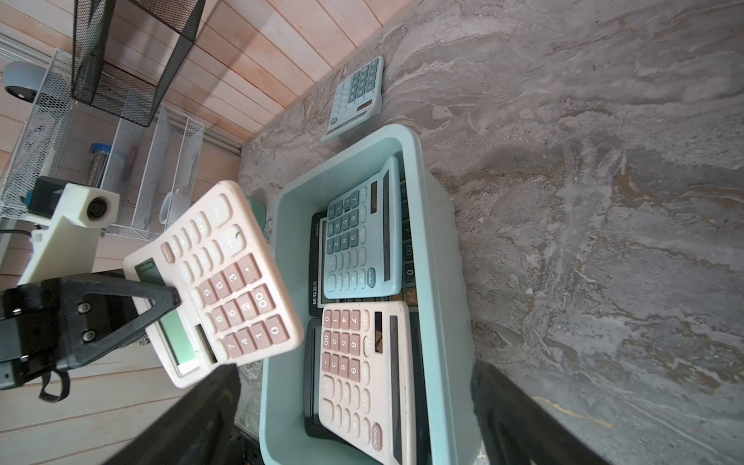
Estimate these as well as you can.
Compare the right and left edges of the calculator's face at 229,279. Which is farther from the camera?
Left.
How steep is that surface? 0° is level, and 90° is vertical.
30°.
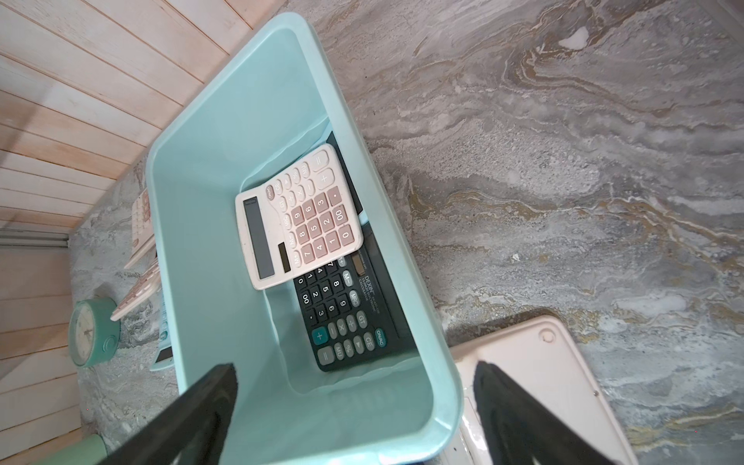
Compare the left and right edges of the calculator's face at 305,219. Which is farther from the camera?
Left.
